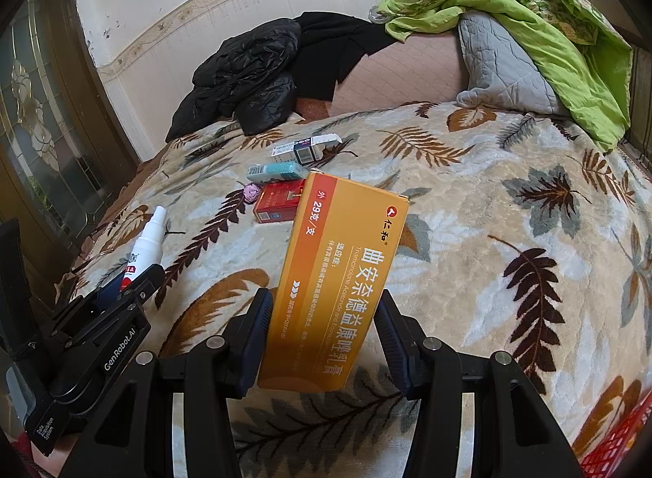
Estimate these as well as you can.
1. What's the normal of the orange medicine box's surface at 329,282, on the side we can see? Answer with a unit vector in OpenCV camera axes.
x=0.15, y=0.14, z=-0.98
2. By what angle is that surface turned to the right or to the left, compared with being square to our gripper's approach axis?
8 degrees to the right
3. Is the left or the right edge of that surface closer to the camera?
the left edge
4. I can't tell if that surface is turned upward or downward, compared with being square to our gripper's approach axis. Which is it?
upward
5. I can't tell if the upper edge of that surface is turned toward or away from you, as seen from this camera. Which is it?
toward me
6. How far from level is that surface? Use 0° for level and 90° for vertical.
58 degrees
